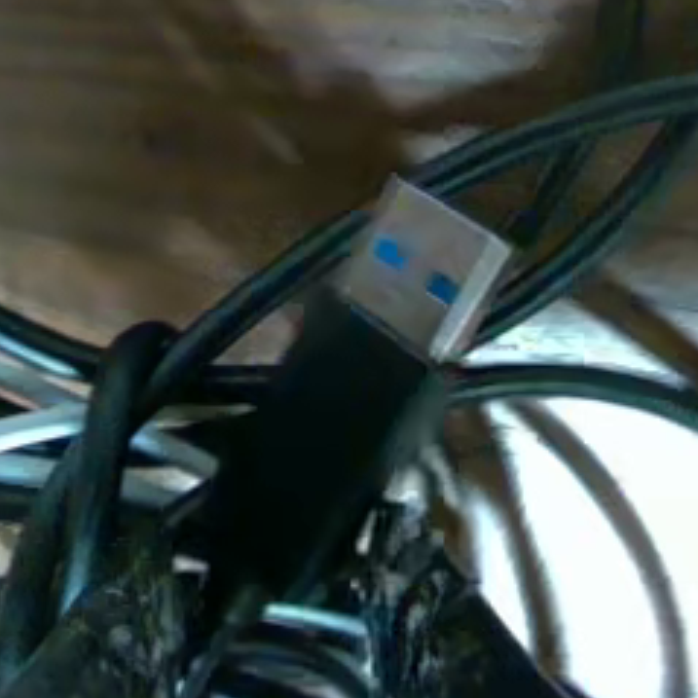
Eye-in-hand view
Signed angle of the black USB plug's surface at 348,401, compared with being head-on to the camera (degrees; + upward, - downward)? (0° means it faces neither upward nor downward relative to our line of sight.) -21
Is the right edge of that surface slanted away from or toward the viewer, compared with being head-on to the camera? toward the viewer
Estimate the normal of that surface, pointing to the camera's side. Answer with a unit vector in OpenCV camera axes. [-0.23, 0.30, -0.93]
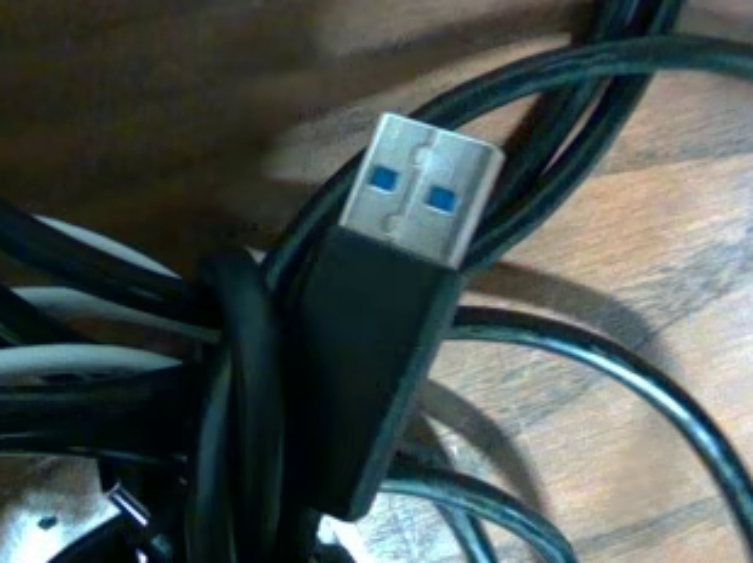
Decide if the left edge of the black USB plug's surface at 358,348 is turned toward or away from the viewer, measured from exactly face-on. away from the viewer
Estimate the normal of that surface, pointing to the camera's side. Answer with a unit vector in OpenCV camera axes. [-0.23, 0.07, -0.97]
